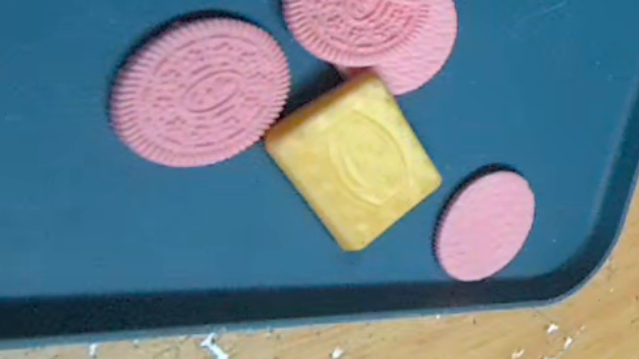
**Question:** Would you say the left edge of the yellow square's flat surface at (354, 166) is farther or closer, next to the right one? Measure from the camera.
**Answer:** Closer

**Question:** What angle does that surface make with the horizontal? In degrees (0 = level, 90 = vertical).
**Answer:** 6 degrees

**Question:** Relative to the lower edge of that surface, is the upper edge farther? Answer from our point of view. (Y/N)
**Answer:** N

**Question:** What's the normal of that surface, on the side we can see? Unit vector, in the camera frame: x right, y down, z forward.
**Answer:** (0.53, 0.33, -0.78)

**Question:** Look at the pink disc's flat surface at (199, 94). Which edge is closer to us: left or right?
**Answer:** Left

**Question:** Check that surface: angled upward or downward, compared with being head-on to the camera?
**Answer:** Down

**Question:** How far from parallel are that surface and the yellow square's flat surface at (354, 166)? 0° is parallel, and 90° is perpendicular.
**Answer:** 6 degrees

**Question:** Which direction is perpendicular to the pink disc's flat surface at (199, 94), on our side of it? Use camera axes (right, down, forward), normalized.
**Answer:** (0.57, 0.24, -0.79)

